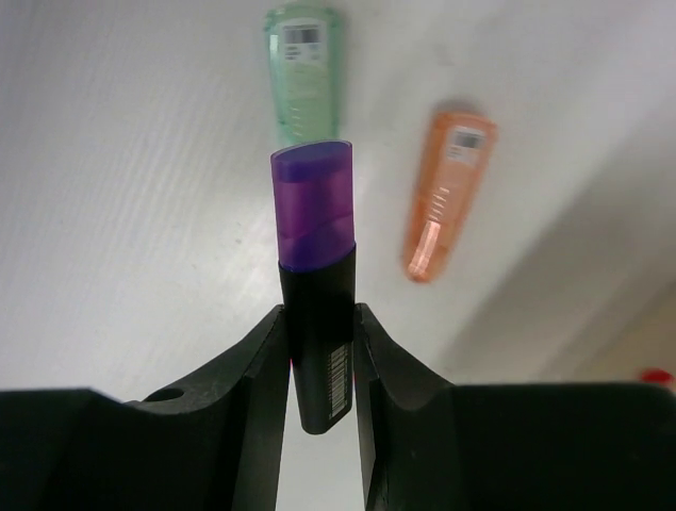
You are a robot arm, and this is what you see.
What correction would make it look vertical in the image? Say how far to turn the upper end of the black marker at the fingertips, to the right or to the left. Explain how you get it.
Ends: upper <310, 141>; lower <324, 433>
Result: Turn it 3 degrees right.
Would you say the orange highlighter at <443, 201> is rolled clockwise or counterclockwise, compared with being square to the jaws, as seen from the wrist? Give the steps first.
Ends: upper <472, 114>; lower <415, 281>
Axis, lower to upper (right, down, forward): (0.21, -0.86, -0.46)
Fingers: (-0.01, -0.76, 0.65)
Result: CW.
